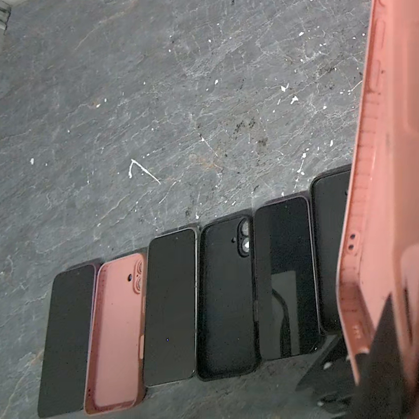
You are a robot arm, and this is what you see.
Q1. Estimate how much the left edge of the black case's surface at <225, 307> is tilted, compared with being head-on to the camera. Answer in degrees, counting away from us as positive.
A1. 41

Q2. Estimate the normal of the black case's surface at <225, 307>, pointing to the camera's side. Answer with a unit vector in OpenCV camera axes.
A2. [-0.69, -0.12, -0.72]

